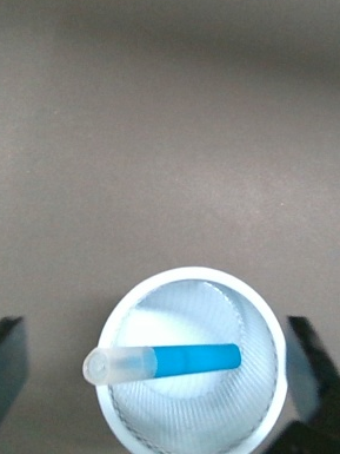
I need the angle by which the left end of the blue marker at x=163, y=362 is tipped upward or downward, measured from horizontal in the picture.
Down by 5 degrees
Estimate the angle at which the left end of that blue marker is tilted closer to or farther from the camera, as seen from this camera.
Closer by 57 degrees
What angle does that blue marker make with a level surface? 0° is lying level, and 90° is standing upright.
52 degrees
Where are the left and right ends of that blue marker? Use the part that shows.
x=84, y=368 and x=240, y=355
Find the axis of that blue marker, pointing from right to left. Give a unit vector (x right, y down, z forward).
x=-0.57, y=-0.18, z=-0.80
